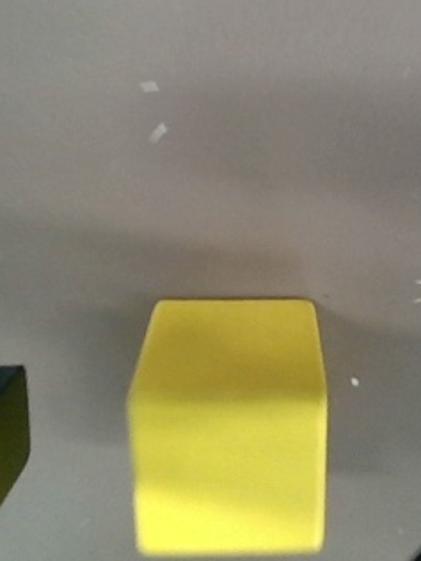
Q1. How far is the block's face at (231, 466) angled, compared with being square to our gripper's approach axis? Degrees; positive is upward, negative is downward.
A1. -6

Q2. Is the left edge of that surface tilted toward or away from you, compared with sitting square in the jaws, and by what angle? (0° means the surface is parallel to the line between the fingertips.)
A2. 1 degree away from me

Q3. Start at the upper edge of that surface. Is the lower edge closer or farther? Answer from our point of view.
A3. farther

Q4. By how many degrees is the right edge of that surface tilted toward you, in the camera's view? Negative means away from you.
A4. 5

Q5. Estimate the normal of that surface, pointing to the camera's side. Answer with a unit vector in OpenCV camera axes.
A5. (-0.10, 0.41, -0.91)

